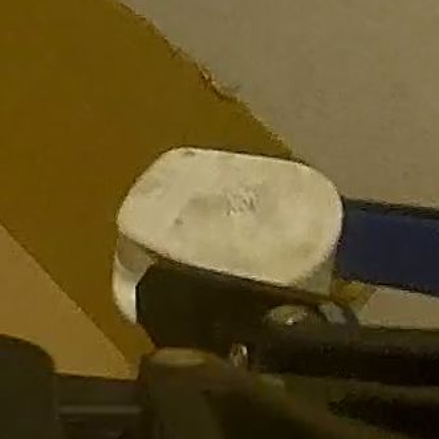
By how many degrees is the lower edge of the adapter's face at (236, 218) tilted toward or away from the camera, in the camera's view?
toward by 47 degrees

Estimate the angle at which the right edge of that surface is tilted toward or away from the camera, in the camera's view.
away by 4 degrees

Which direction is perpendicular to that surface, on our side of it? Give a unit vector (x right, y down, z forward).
[0.04, -0.73, -0.69]

